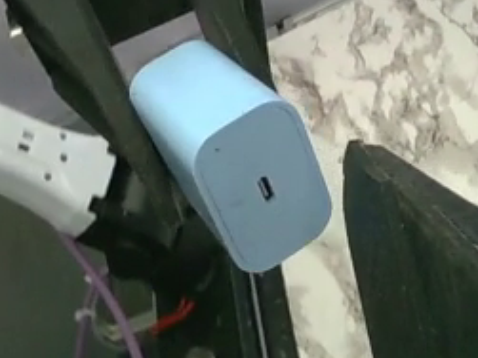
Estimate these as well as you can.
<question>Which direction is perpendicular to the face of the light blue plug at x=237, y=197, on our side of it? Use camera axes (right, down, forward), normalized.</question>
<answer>x=0.30, y=0.46, z=-0.83</answer>
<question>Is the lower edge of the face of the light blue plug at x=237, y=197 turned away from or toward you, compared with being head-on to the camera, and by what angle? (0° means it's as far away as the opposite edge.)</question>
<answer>30 deg away from me</answer>
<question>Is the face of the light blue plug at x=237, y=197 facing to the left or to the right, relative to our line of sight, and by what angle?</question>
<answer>20 deg to the right</answer>
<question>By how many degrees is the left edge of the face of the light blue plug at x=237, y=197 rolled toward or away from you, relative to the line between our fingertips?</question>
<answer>14 deg toward me</answer>
